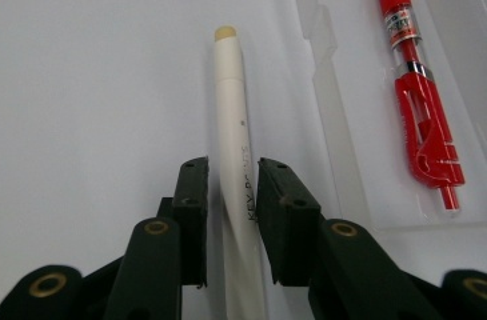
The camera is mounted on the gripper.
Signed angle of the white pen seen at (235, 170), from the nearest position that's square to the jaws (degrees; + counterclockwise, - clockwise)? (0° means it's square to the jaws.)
3
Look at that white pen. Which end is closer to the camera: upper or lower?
The lower end
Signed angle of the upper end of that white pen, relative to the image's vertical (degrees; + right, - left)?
-4
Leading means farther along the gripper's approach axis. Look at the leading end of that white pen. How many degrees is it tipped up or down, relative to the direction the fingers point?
55 deg up
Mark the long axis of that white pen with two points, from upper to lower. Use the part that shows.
(224, 27) and (246, 319)
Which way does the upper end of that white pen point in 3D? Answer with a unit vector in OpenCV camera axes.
[-0.08, -0.96, 0.28]
